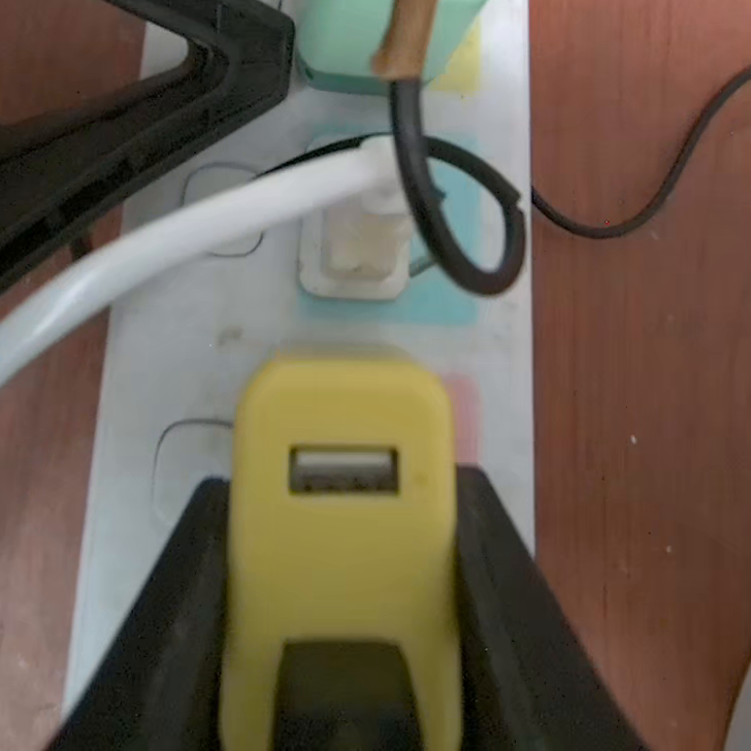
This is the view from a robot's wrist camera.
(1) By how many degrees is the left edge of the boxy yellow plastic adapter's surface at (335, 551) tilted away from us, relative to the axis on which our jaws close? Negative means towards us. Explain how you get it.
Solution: Normal (right, down, forward): (0.06, 0.10, -0.99)
Line between the fingertips: (1.00, 0.00, 0.02)
Result: -2
